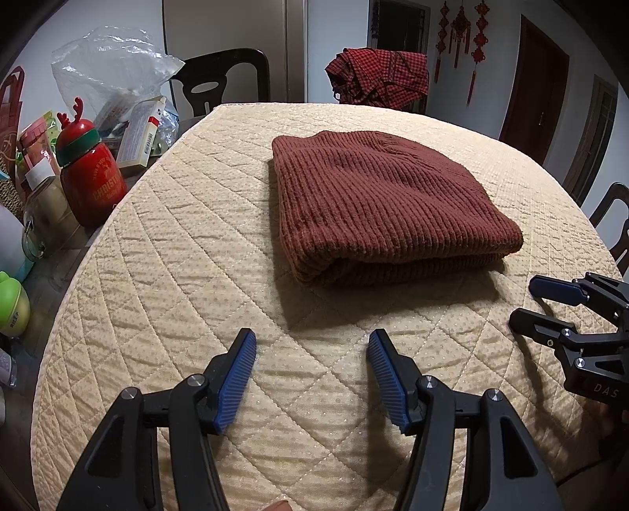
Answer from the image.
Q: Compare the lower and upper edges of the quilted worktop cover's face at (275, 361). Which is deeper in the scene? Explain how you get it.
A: Normal (right, down, forward): (0.02, -0.67, -0.74)
Result: The upper edge.
